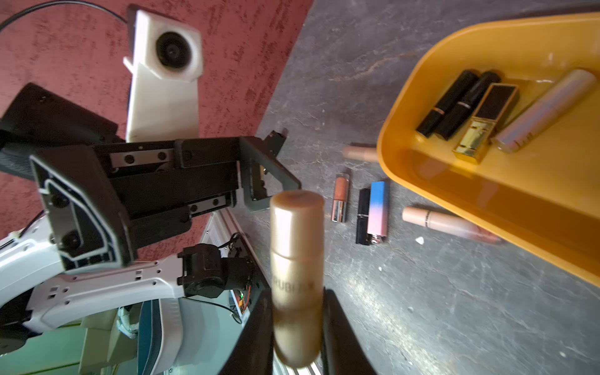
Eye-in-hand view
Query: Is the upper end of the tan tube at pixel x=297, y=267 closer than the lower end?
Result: Yes.
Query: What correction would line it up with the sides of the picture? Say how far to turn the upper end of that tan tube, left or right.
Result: Turn it left by 2°.
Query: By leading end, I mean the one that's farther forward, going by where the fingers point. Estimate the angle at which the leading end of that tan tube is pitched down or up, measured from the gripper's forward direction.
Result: Up by 74°.
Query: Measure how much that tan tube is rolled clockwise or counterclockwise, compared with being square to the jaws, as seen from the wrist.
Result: Clockwise by 1°.
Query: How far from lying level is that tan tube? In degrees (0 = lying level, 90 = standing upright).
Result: 20°.
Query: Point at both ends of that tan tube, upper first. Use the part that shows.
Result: x=300, y=190 and x=294, y=367
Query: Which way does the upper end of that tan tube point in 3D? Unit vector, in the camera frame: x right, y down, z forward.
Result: [0.03, -0.98, -0.19]
